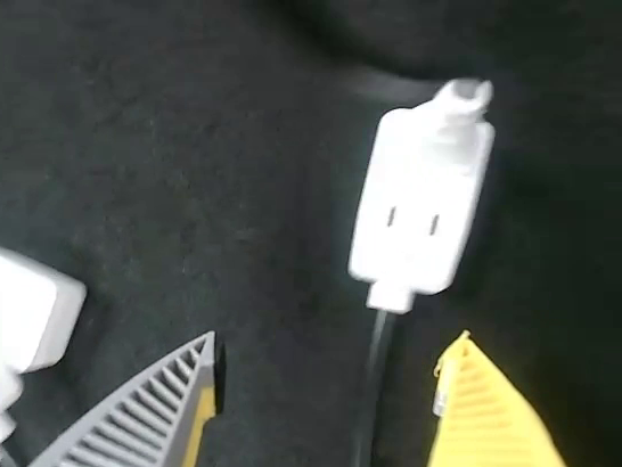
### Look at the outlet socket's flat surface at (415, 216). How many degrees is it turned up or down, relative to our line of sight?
up by 3°

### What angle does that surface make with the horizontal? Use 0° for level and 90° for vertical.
5°

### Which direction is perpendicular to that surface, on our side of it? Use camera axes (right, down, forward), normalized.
x=-0.13, y=-0.02, z=-0.99

